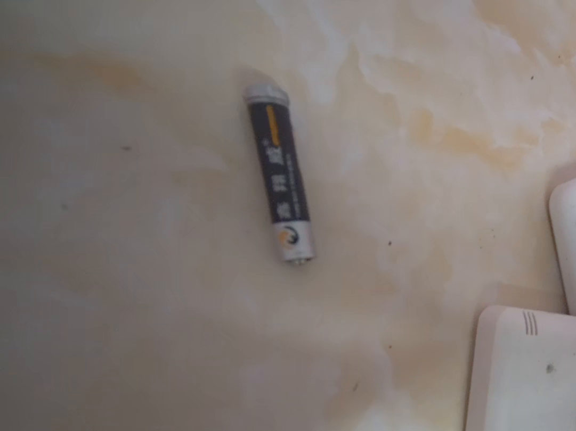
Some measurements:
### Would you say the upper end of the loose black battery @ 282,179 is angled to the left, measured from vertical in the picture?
yes

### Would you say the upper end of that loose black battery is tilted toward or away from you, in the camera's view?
away

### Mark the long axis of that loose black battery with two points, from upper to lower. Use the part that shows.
262,81 and 299,263

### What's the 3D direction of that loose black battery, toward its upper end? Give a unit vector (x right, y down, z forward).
(-0.13, -0.98, 0.13)

